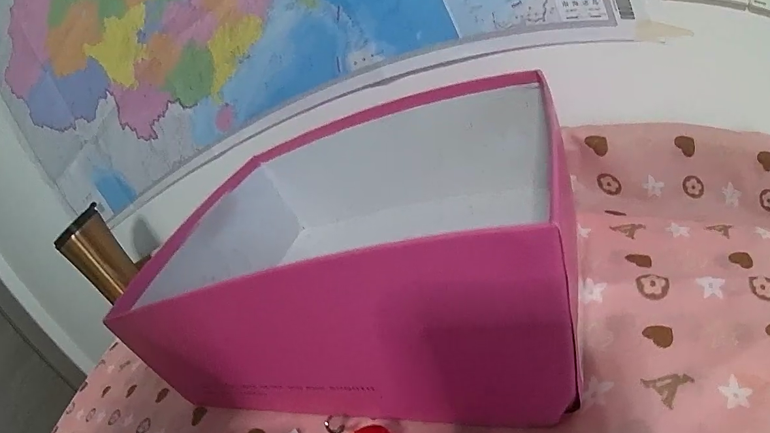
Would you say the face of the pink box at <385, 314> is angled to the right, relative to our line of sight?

no

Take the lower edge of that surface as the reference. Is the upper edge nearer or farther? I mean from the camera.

nearer

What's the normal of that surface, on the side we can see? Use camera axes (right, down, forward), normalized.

[-0.30, 0.53, -0.79]

